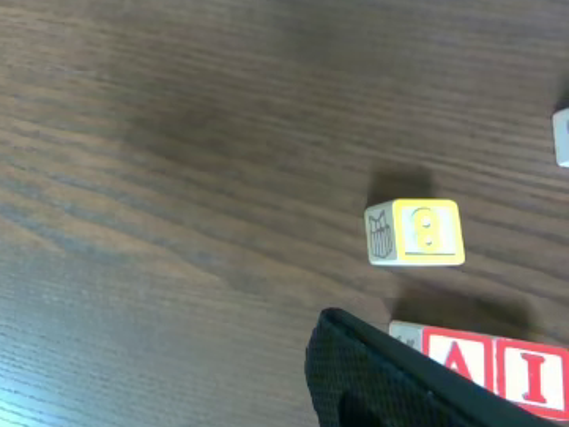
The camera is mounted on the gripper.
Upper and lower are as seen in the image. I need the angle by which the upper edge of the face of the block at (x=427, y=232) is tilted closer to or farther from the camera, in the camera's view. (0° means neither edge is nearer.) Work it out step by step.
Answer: Normal (right, down, forward): (0.27, -0.10, -0.96)
Result: 5° farther
